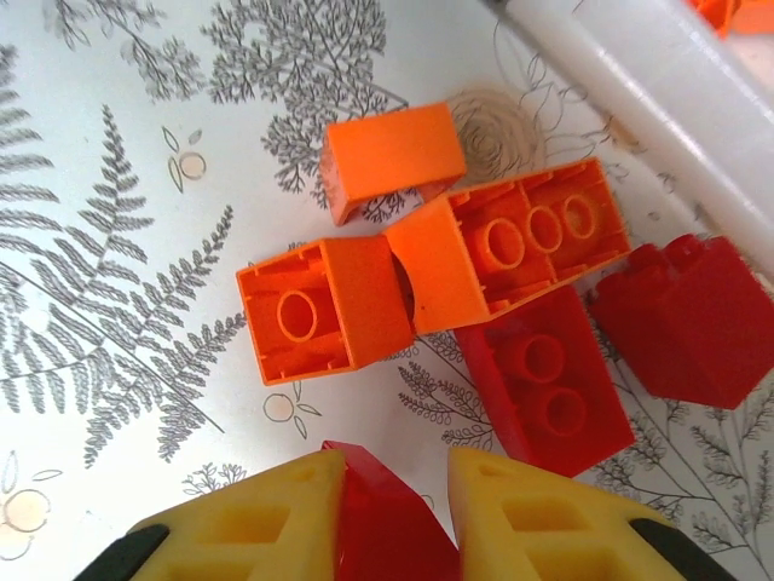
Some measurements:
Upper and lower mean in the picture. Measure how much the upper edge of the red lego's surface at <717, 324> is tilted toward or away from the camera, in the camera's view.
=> 3° away.
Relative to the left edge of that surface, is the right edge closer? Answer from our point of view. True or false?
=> False.
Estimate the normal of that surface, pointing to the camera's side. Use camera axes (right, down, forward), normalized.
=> (0.19, -0.09, -0.98)
